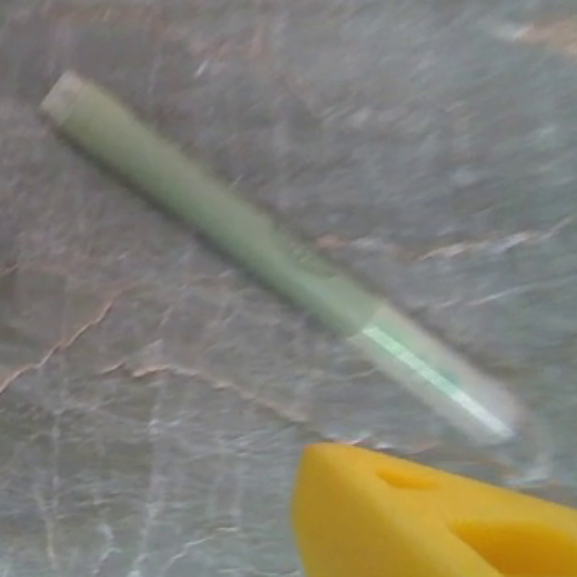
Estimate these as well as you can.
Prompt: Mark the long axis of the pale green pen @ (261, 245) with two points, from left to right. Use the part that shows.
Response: (52, 88) and (514, 436)

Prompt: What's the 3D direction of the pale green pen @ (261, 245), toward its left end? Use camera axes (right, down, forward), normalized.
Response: (-0.71, -0.56, -0.42)

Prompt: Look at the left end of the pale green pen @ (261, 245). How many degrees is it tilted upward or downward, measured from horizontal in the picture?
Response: up by 37 deg

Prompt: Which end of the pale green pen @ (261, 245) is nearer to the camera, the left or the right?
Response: left

